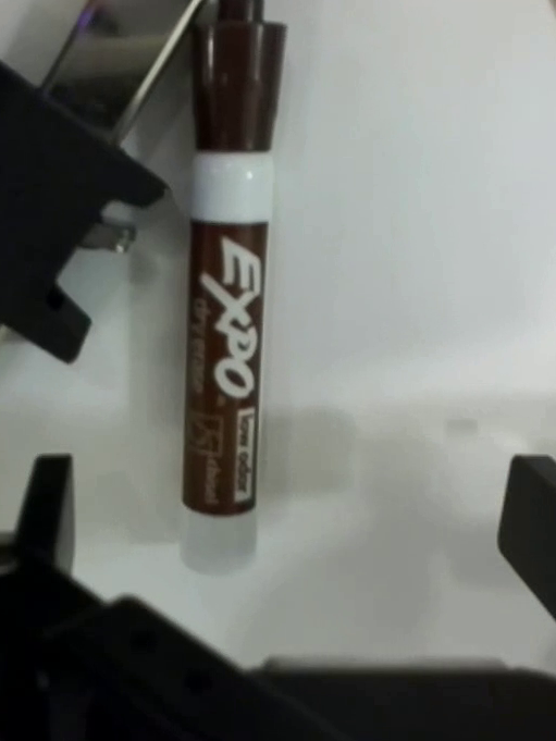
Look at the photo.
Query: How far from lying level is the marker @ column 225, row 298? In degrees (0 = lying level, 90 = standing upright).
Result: 5 degrees
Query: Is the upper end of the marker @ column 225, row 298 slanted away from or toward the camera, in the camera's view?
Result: toward the camera
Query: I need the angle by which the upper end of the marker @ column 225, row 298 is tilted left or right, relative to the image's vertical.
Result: 2 degrees right
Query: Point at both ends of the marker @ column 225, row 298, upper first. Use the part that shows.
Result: column 238, row 0 and column 214, row 572
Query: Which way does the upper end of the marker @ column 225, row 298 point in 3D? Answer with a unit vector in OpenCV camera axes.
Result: [0.05, -0.98, -0.21]
